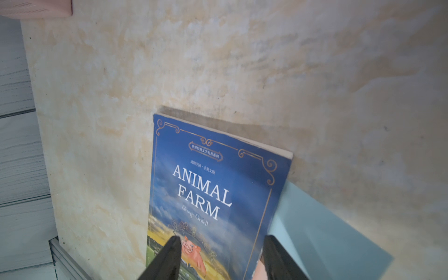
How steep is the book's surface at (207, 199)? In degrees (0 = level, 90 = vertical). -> 1°
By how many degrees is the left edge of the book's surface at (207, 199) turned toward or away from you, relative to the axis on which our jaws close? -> 29° away
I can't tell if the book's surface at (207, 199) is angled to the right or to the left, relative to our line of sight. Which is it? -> left
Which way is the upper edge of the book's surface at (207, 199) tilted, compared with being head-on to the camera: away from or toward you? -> toward
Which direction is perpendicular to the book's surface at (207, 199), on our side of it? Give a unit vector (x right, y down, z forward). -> [-0.47, 0.14, -0.87]
